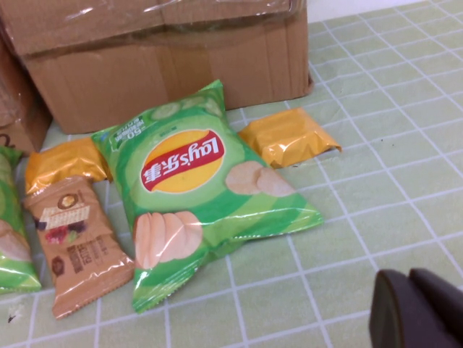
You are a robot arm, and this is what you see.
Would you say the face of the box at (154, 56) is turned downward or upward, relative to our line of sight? downward
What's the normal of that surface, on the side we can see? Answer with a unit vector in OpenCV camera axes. [0.05, 0.73, -0.68]
